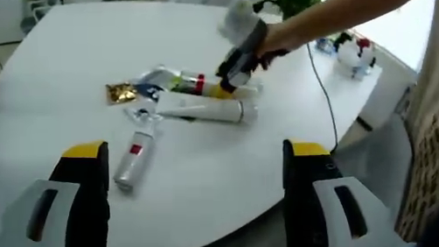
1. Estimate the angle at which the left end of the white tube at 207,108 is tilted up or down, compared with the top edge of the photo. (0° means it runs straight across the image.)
Up by 7°.
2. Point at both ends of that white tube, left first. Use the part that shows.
157,101 and 256,113
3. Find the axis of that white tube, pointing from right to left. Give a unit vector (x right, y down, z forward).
x=-0.98, y=-0.11, z=-0.14
